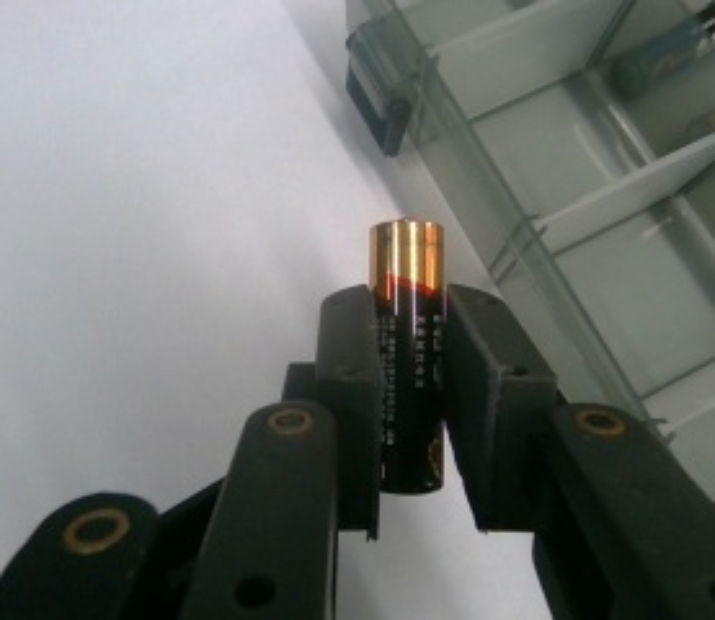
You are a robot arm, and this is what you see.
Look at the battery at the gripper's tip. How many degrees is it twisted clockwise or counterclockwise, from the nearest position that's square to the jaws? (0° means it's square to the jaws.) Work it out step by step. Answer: Ends: upper (405,220); lower (419,492)
Axis, lower to upper (right, down, forward): [-0.05, -1.00, 0.00]
Fingers: [-0.01, -0.31, 0.95]
Result: Counterclockwise by 3 deg.
